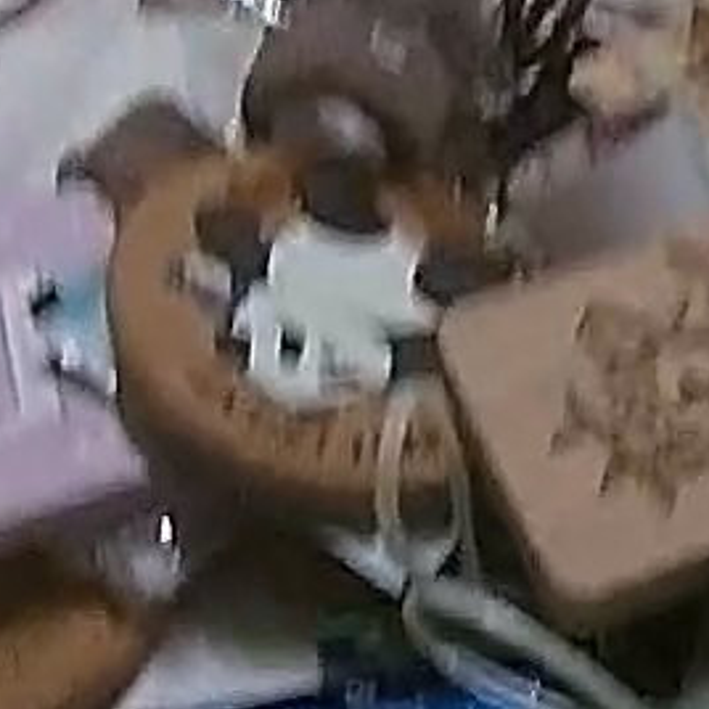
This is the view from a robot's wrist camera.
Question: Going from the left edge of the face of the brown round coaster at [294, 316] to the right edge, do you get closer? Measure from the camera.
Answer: No.

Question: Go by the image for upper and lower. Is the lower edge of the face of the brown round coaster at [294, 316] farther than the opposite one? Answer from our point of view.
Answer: No.

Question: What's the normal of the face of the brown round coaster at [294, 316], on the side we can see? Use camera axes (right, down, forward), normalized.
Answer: (0.15, -0.72, -0.68)

